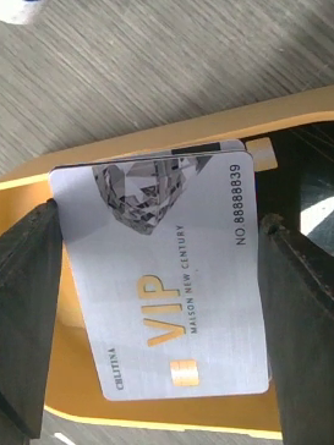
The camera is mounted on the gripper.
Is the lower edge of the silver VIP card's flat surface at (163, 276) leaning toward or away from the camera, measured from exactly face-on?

Away.

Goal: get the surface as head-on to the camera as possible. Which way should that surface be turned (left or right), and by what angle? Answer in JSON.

{"turn": "right", "degrees": 4}

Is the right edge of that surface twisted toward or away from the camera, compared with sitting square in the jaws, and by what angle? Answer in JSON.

{"direction": "toward", "degrees": 3}

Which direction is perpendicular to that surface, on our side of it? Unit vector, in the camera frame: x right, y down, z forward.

(-0.06, 0.51, -0.86)

